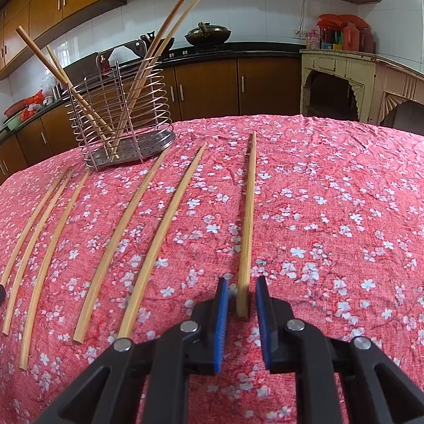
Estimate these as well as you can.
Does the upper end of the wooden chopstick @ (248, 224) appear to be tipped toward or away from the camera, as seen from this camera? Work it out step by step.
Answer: Ends: upper (254, 131); lower (241, 317)
Axis, lower to upper (right, down, forward): [0.17, -0.67, 0.73]
Result: Away from the camera
